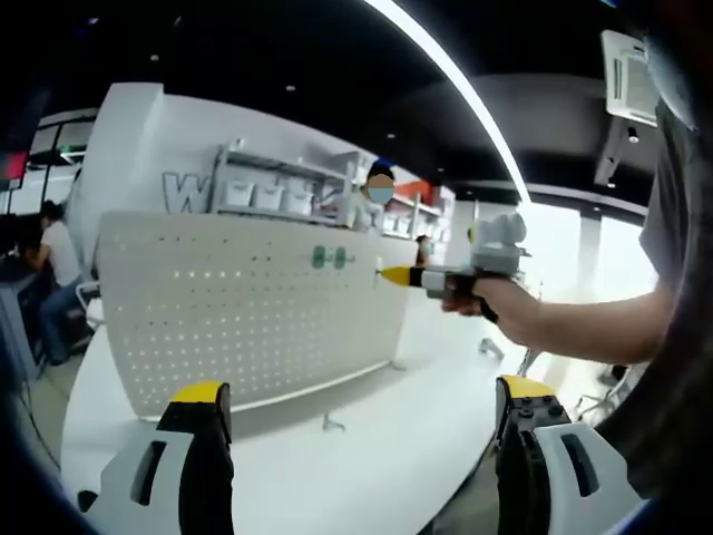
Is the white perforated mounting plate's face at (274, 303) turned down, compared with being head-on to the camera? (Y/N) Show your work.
Normal (right, down, forward): x=0.66, y=0.19, z=-0.72
Result: Y
